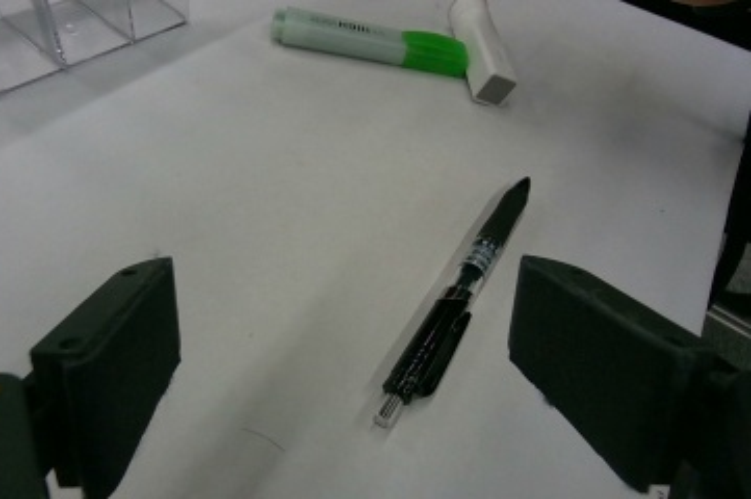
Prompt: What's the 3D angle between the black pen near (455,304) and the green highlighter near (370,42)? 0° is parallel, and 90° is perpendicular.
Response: 57°

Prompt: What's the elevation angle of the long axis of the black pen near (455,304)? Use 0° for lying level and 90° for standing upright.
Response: 1°

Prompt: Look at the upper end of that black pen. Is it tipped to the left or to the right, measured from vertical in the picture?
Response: to the right

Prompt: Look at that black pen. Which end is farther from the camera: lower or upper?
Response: the upper end

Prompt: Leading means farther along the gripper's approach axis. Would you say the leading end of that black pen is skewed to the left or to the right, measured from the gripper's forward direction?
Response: to the right

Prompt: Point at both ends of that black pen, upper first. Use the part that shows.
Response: (526,177) and (385,428)

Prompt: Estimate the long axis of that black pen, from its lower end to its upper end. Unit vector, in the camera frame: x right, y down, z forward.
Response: [0.48, -0.63, 0.61]

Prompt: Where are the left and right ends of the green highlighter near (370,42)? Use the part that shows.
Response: (272,27) and (469,58)

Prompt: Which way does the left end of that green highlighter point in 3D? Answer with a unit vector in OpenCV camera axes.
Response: [-0.96, -0.10, -0.24]

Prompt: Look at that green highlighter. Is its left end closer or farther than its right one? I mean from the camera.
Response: closer

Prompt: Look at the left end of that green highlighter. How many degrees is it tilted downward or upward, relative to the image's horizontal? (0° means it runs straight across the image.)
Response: upward by 9°

